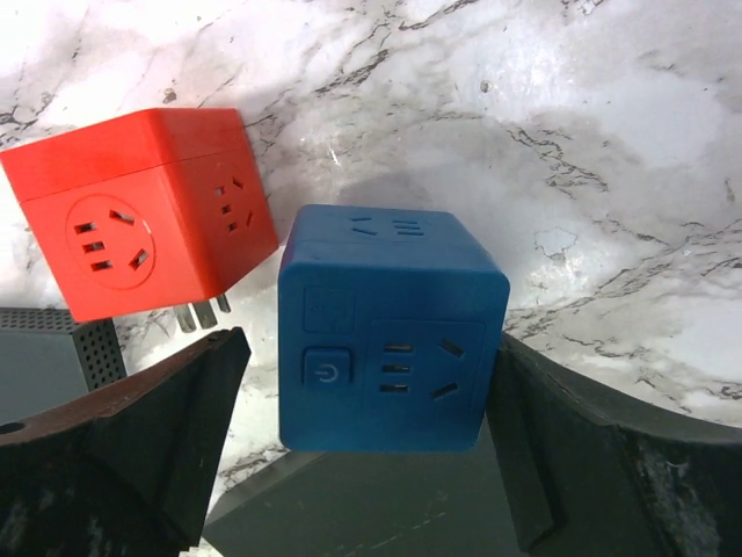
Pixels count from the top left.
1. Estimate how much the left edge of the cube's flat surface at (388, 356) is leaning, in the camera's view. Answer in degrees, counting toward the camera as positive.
7
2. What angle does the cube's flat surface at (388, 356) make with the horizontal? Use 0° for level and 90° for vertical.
14°
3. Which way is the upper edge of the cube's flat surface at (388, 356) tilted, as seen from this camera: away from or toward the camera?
toward
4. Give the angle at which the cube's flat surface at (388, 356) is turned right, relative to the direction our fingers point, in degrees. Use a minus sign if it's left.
6
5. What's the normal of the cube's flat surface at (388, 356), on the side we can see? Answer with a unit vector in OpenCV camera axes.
x=0.07, y=0.32, z=-0.95
